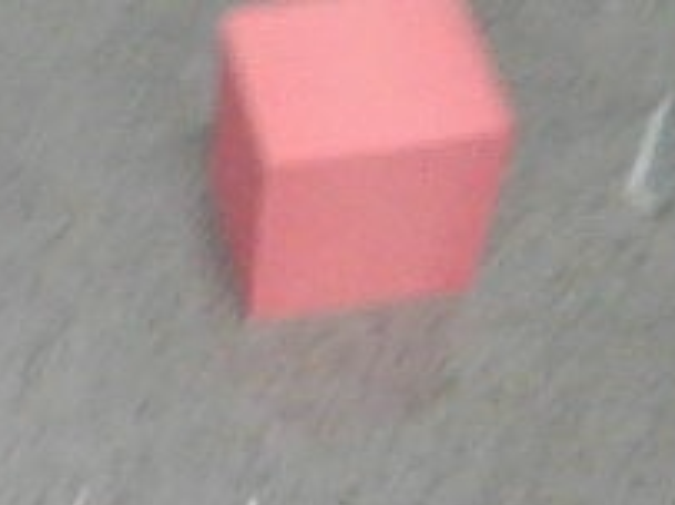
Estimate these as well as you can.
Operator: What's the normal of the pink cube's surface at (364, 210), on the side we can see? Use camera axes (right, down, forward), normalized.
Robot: (0.23, 0.72, -0.65)
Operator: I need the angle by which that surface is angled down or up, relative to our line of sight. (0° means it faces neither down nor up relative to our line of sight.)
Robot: 47° down.
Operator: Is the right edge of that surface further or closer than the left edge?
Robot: Further.
